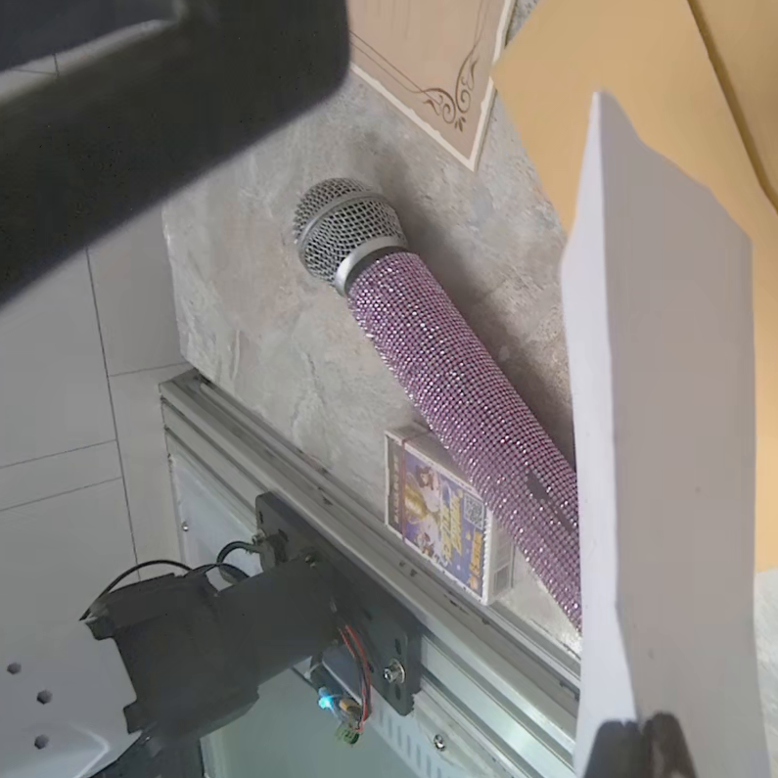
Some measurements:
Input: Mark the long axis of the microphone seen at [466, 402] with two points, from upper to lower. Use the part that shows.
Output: [320, 181] and [602, 607]
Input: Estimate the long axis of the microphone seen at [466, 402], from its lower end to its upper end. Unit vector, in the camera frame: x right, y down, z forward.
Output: (-0.49, -0.76, 0.42)
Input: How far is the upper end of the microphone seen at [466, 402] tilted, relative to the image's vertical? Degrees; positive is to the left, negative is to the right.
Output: 33
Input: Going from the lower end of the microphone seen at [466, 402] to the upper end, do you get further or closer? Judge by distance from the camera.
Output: Further.
